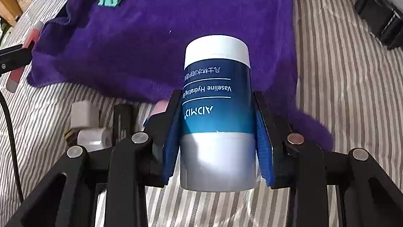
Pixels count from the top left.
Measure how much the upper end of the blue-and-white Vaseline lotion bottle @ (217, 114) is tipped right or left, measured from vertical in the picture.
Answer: 1° left
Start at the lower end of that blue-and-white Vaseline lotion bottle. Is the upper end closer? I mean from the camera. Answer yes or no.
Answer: no
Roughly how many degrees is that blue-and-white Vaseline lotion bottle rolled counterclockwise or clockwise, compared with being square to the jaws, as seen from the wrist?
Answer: 2° counterclockwise
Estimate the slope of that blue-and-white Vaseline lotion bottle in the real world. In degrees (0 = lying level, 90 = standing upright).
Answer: 9°
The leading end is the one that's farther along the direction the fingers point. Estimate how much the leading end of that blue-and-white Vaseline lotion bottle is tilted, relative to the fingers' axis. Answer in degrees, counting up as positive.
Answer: 47
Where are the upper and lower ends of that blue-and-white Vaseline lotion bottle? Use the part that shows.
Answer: (216, 35) and (219, 191)
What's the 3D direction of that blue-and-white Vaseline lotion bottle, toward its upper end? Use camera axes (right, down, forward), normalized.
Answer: (0.00, -0.99, 0.16)
